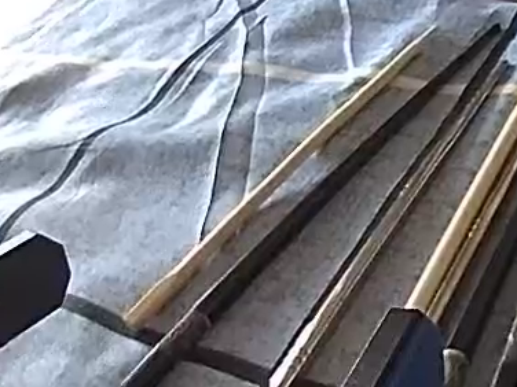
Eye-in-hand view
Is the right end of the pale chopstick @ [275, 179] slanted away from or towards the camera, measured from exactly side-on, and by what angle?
Away by 31 degrees.
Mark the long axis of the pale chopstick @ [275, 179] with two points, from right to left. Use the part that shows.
[427, 35] and [131, 329]
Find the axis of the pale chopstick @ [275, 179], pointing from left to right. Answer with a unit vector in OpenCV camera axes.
[0.64, -0.61, 0.46]
